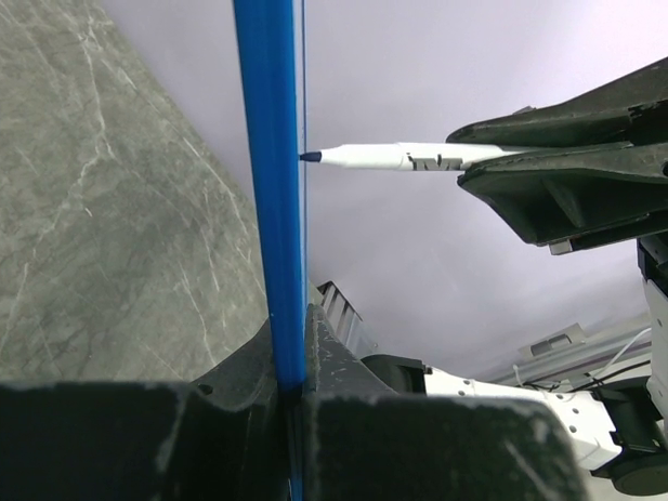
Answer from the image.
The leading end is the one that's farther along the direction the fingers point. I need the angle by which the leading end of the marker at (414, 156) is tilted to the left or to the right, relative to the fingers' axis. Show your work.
Ends: right (541, 153); left (300, 159)
Axis, left to right (right, down, forward): (0.92, -0.10, 0.38)
Fingers: (-0.01, -0.75, 0.66)
Result: 71° right.
